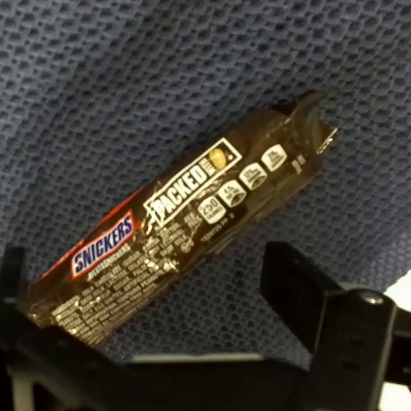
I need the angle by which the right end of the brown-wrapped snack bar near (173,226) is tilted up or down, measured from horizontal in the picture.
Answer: Up by 38 degrees
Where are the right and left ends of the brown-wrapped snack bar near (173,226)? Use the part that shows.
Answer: (330,103) and (37,332)
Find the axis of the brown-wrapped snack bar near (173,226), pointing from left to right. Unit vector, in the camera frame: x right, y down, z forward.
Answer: x=0.78, y=-0.63, z=-0.02
